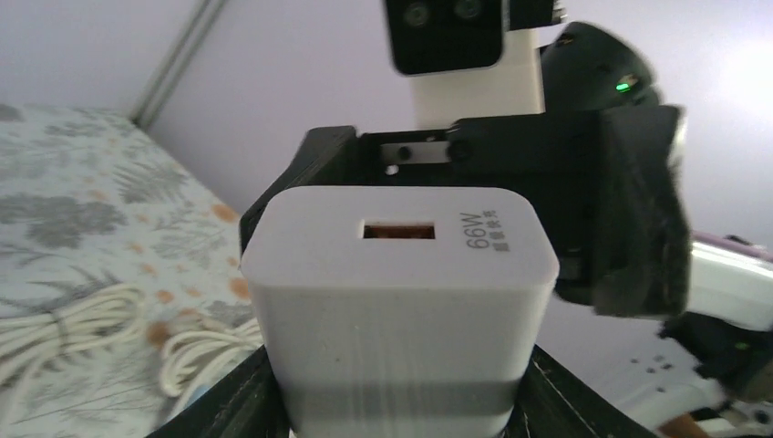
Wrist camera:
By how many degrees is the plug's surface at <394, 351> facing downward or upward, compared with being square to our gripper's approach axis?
9 deg downward

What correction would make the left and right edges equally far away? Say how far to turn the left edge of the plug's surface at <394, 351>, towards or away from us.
turn it 2 deg towards us

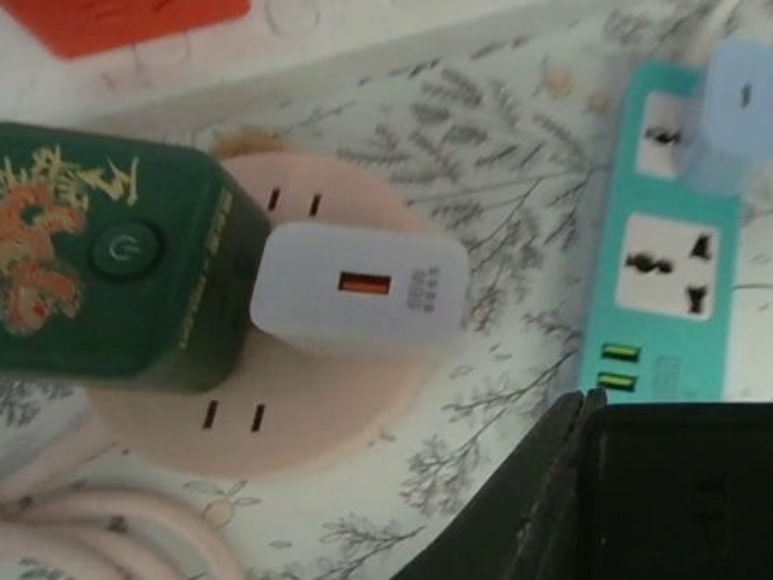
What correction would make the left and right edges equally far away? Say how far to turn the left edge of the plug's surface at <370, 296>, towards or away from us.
turn it 8 deg towards us

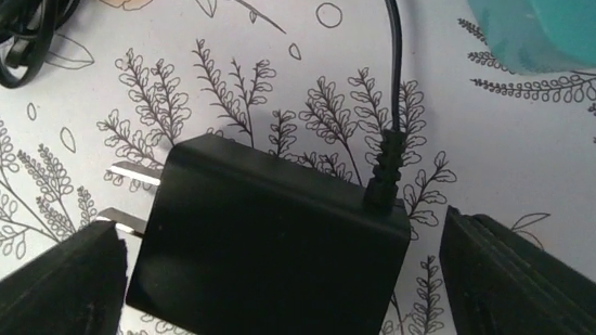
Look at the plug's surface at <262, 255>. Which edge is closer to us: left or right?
the right edge

